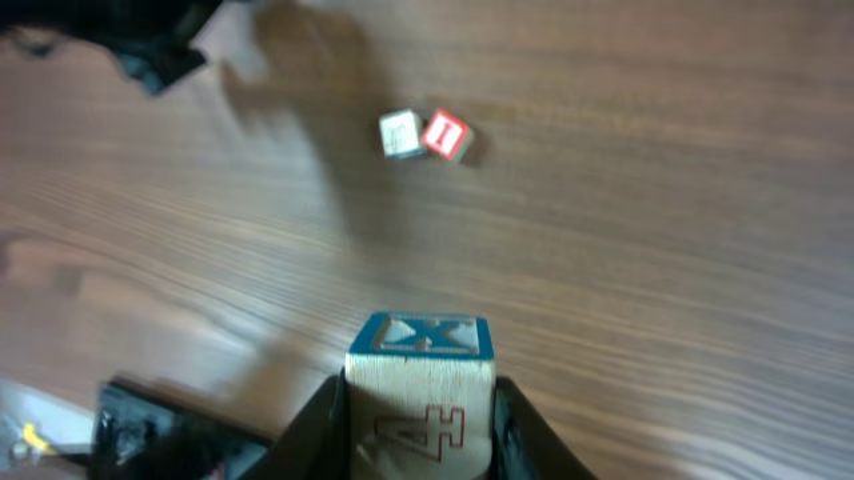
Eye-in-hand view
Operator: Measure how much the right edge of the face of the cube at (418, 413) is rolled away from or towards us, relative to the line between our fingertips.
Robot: 5° towards us
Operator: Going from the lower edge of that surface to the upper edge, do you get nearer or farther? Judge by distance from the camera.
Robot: Nearer
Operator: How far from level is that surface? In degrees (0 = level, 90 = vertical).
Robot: 11°
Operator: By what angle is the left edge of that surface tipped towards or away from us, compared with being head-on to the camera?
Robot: 7° away from us
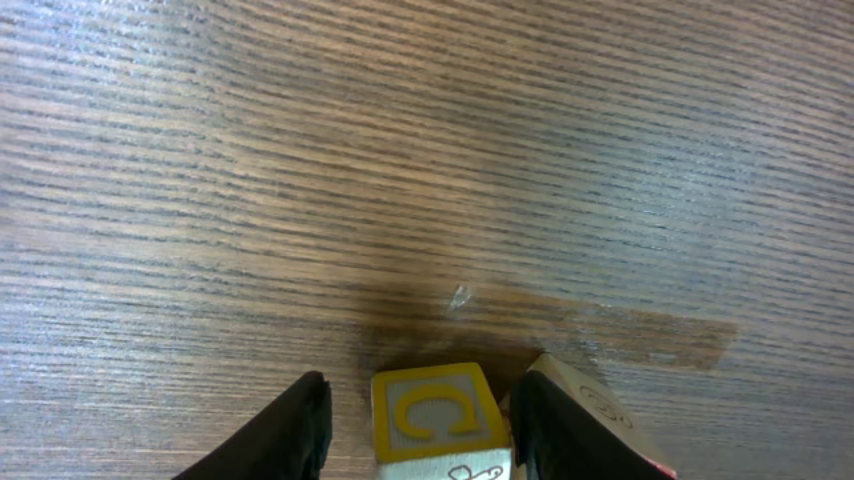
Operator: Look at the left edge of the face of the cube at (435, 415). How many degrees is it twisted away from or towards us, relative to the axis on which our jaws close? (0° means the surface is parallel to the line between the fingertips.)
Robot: 5° away from us
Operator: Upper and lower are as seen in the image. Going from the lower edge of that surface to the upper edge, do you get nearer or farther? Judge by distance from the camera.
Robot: Farther
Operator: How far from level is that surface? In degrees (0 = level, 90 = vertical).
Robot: 87°
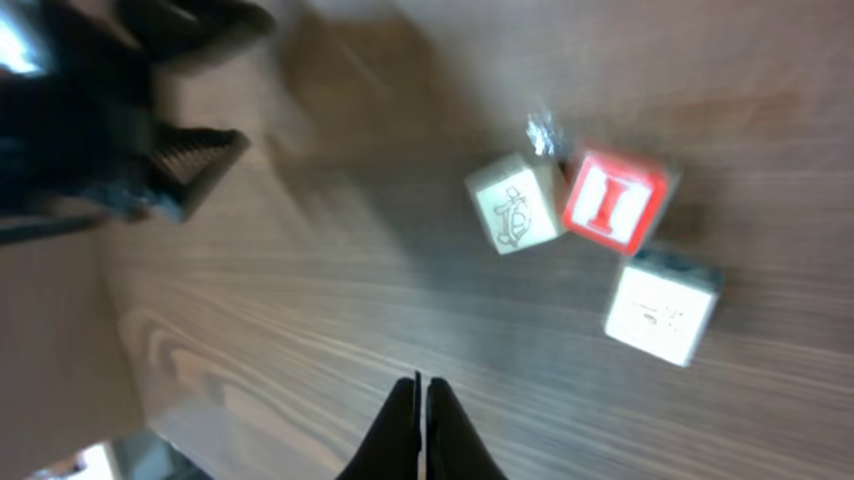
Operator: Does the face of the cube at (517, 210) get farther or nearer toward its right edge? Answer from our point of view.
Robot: Nearer
